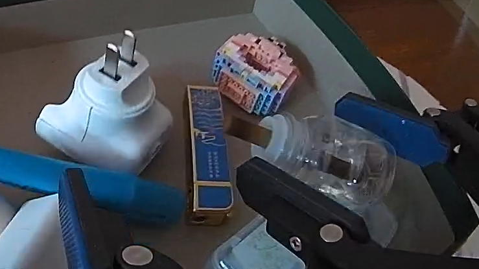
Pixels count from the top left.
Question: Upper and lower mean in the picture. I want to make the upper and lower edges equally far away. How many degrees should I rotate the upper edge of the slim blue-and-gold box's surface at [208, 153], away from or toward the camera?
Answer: turn it toward the camera by 36°

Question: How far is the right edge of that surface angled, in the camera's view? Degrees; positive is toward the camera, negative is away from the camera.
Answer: -18

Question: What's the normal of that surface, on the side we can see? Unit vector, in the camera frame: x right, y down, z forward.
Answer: [0.30, -0.60, -0.74]

